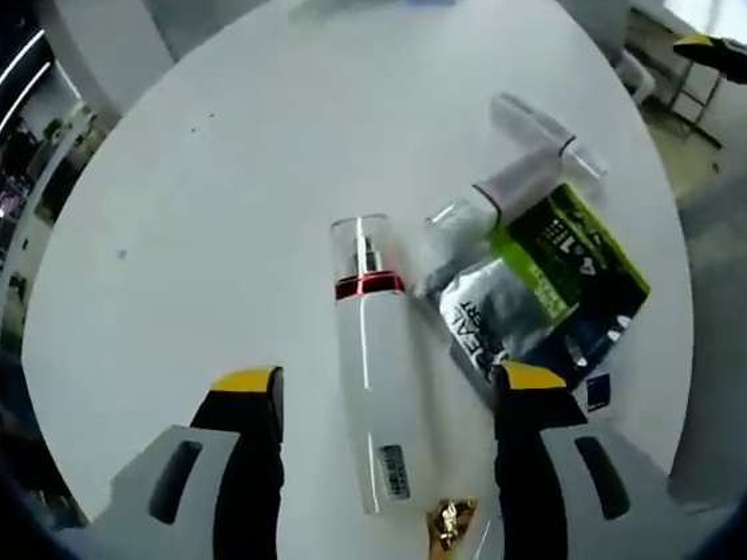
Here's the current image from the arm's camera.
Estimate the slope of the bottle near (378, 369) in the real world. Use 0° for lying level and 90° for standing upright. 3°
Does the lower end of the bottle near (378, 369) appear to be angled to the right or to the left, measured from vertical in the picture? Right
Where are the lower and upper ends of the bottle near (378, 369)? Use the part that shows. (404, 515) and (356, 217)
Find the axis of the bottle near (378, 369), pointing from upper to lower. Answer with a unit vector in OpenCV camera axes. x=0.14, y=0.94, z=-0.32
